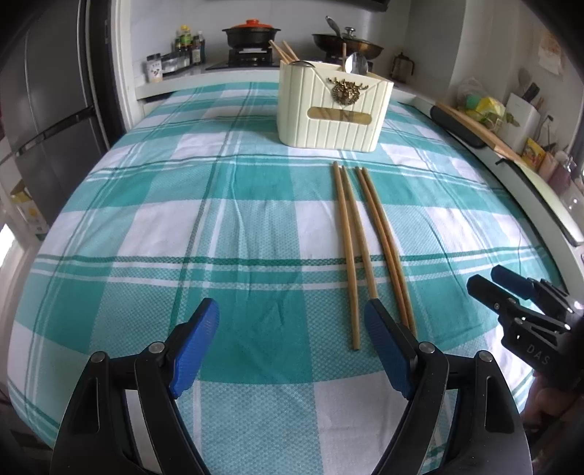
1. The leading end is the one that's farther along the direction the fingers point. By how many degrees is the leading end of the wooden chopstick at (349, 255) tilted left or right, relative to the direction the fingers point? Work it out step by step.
Ends: upper (334, 161); lower (356, 349)
Axis, lower to upper (right, down, forward): x=0.06, y=-0.76, z=0.65
Fingers: x=-0.02, y=-0.25, z=0.97
Result: 4 deg right.
